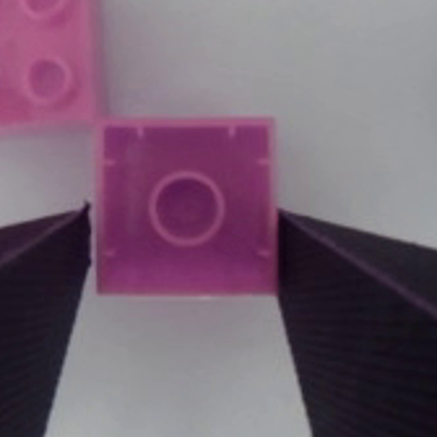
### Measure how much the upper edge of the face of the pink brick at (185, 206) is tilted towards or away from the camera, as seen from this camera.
towards by 8 deg

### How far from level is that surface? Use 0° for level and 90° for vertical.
6 deg

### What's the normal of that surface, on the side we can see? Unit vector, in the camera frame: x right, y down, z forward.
(0.02, 0.15, -0.99)

